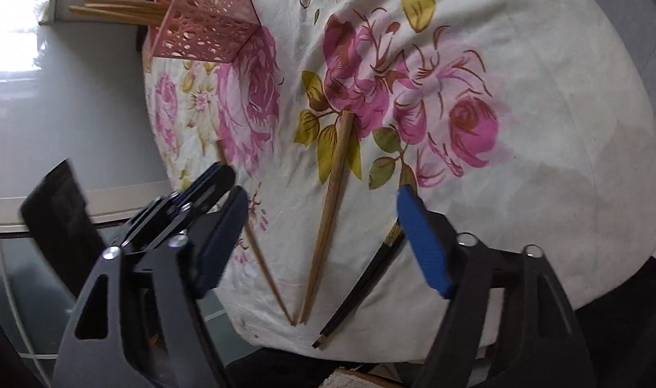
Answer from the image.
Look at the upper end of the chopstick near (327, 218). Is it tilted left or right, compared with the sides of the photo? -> Right
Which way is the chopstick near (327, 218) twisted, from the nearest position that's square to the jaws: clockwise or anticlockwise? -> Clockwise
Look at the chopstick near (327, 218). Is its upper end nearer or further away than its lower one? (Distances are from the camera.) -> Nearer
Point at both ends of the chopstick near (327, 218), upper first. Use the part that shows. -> (348, 110) and (303, 323)
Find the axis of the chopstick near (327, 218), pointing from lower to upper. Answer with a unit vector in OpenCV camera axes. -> (0.17, -0.89, -0.42)
